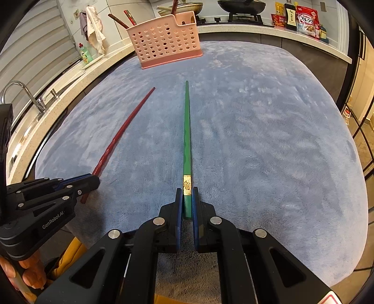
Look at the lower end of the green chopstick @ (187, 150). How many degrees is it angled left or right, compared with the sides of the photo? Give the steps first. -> Ends: lower (187, 219); upper (186, 81)
Result: 0°
